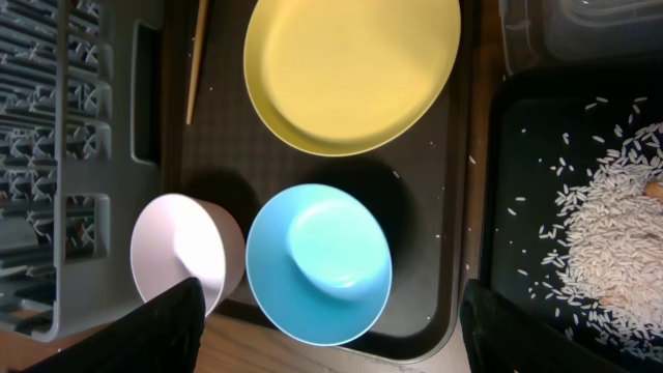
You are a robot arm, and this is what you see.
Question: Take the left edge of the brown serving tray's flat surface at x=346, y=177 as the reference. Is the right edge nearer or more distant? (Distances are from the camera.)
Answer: Nearer

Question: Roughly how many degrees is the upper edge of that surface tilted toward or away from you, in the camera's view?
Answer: Away by 1°

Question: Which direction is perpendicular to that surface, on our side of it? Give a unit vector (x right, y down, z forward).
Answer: x=-0.38, y=0.01, z=-0.93

